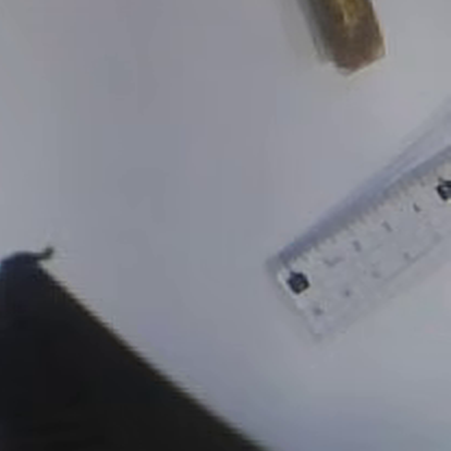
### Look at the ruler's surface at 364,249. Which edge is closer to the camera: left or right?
the left edge

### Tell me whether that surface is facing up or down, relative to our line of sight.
down

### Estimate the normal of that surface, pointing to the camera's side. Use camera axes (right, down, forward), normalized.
(0.51, 0.21, -0.84)

